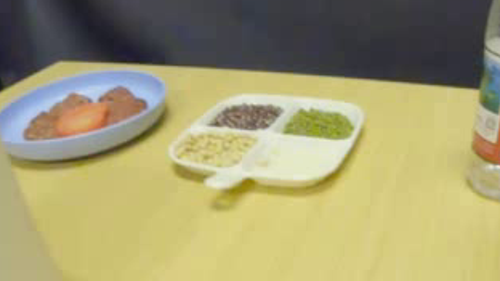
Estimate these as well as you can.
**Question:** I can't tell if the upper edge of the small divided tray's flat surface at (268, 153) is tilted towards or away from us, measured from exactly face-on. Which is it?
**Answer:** Away from us

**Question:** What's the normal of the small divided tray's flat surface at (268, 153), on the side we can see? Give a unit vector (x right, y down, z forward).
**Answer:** [-0.06, -0.88, -0.47]

